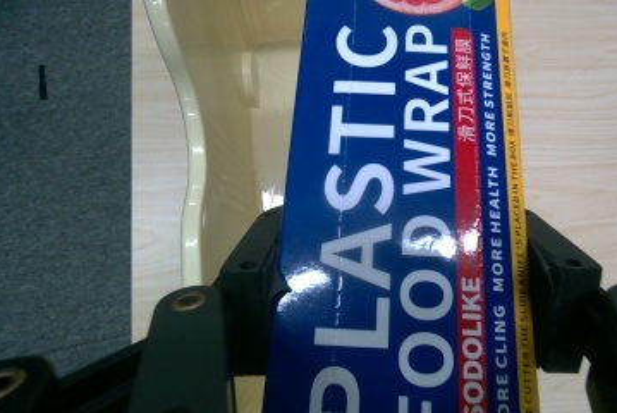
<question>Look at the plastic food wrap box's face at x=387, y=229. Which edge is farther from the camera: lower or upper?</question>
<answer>the upper edge</answer>
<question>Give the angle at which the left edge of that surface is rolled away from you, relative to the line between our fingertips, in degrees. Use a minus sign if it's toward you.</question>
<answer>0</answer>
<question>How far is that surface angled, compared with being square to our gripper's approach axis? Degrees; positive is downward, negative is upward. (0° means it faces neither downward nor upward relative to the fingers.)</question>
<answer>-33</answer>
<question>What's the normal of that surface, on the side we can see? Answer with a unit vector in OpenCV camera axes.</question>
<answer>(-0.12, -0.27, -0.96)</answer>
